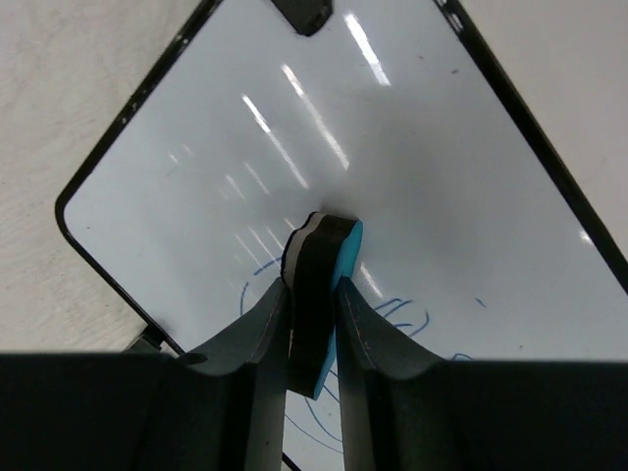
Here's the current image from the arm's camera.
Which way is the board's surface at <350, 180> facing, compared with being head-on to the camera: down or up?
down
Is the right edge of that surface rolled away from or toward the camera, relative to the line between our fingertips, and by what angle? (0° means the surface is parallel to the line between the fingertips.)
toward the camera by 16°
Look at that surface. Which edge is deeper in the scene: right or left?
the left edge
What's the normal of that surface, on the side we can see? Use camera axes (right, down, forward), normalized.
(-0.28, 0.44, -0.85)
